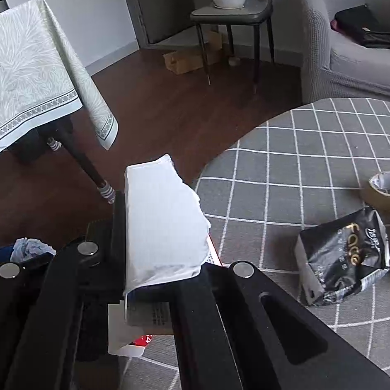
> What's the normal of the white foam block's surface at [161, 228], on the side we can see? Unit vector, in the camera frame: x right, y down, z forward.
(0.08, -0.75, -0.66)
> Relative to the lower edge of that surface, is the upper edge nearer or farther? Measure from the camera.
farther
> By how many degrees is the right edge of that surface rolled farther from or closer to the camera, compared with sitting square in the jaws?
closer by 4°
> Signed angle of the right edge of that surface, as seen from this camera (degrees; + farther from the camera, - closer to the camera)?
1
